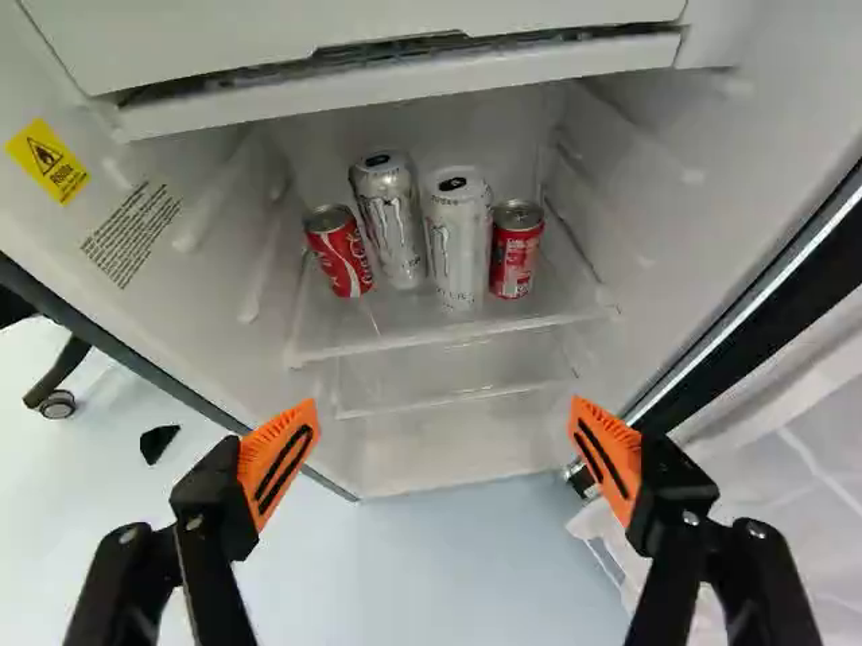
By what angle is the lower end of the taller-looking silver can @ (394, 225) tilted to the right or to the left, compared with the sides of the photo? Right by 12°
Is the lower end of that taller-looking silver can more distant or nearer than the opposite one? More distant
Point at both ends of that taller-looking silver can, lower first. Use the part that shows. (408, 289) and (378, 151)
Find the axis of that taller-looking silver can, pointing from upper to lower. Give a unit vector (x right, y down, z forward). x=0.11, y=0.66, z=0.74
